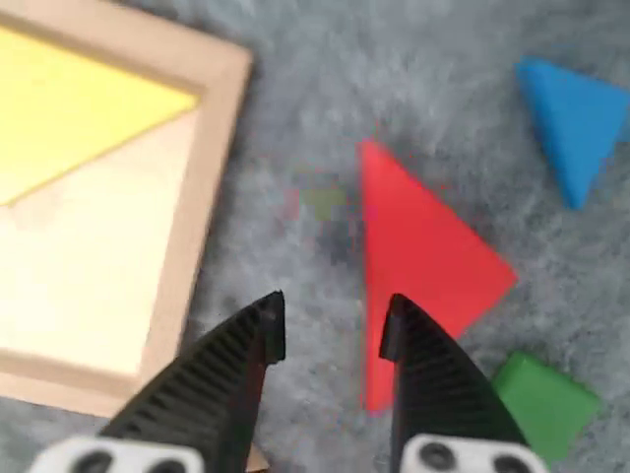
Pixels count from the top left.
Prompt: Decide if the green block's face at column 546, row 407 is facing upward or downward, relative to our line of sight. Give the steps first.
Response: Normal (right, down, forward): (0.03, 0.27, -0.96)
Result: Down

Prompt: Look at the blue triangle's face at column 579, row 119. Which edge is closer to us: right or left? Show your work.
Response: Normal (right, down, forward): (0.10, 0.30, -0.95)
Result: Left

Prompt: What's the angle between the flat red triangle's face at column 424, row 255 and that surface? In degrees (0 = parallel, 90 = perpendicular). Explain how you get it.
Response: Normal (right, down, forward): (0.04, 0.31, -0.95)
Other normal: (0.10, 0.30, -0.95)
Result: 4°

